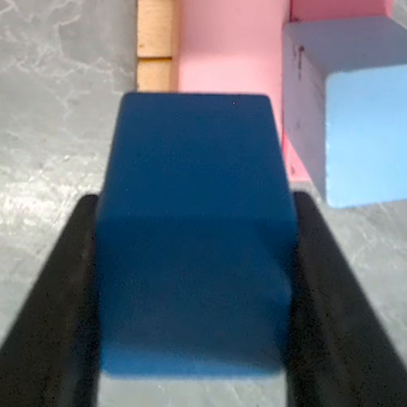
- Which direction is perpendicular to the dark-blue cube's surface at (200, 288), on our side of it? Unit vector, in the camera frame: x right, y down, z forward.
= (0.00, 0.53, -0.85)
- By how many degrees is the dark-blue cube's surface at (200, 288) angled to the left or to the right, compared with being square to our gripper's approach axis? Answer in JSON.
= {"direction": "left", "degrees": 2}
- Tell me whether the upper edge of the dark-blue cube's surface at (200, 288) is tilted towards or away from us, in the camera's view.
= Towards
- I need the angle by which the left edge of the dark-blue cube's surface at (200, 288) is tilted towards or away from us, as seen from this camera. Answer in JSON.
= {"direction": "away", "degrees": 1}
